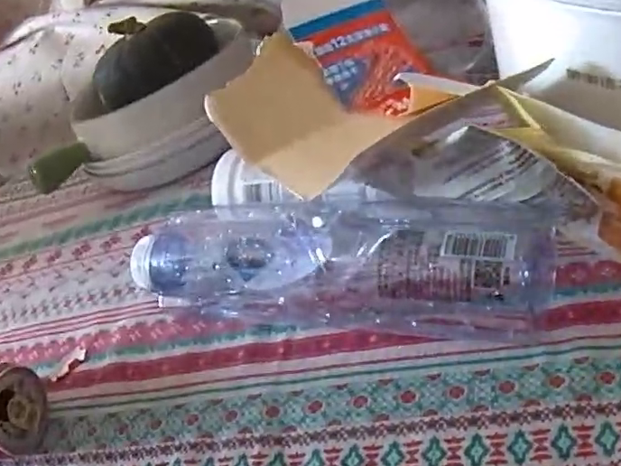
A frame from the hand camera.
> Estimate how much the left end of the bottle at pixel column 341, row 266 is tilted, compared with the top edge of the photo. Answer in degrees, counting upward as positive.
0
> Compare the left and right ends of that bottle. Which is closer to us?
Right.
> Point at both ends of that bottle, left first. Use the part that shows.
column 130, row 273 and column 554, row 274
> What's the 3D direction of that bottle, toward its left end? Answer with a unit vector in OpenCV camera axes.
(-0.80, 0.01, 0.60)
